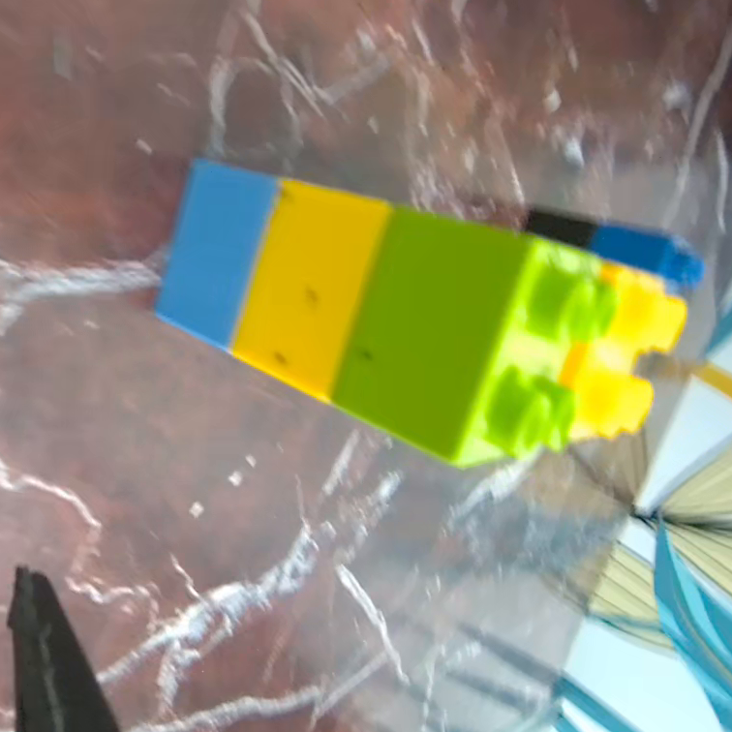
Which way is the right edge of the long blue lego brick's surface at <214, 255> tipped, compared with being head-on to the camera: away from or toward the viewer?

toward the viewer

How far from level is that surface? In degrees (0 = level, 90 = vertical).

90 degrees

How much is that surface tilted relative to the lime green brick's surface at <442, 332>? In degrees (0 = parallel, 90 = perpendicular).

3 degrees

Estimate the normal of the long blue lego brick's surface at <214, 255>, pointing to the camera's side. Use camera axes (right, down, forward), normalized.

x=-0.40, y=0.07, z=-0.91

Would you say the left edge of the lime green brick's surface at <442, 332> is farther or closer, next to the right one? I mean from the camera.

farther

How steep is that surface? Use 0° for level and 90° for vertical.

89 degrees

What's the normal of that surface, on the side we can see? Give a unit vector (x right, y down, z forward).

x=-0.42, y=0.02, z=-0.91

